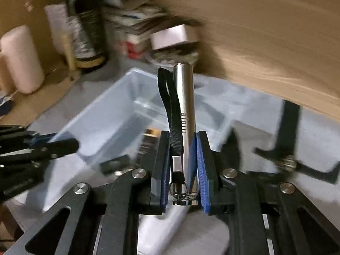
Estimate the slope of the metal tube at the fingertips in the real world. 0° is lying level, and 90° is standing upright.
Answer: 28 degrees.
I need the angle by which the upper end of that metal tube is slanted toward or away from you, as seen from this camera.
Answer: Away from me by 11 degrees.
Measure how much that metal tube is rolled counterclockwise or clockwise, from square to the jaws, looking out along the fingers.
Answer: Counterclockwise by 5 degrees.
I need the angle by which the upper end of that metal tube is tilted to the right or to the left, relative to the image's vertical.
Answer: To the left by 4 degrees.
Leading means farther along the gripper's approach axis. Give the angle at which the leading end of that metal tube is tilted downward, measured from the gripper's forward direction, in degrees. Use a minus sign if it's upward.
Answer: -54
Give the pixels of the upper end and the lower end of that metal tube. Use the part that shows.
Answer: (183, 63) and (192, 193)
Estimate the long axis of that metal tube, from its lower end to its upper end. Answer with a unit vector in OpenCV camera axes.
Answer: [-0.05, -0.98, 0.17]
